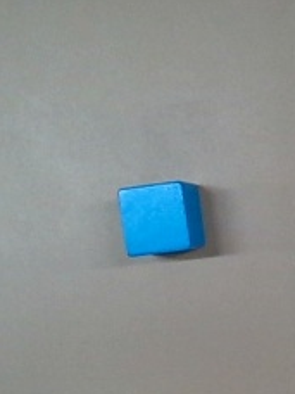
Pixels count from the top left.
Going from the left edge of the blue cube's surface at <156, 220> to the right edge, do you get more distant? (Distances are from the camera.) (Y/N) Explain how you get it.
Normal (right, down, forward): (-0.29, 0.03, -0.96)
Result: N

